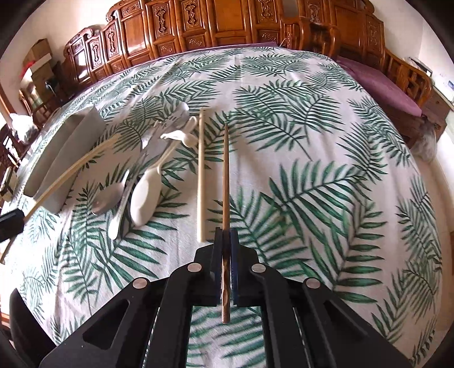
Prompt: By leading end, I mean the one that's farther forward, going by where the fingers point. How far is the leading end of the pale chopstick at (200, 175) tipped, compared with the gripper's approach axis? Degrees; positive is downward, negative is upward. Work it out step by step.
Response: Ends: upper (202, 108); lower (201, 242)
Axis, lower to upper (right, down, forward): [-0.08, -0.84, 0.53]
Fingers: [-0.01, -0.22, 0.98]
Result: -45

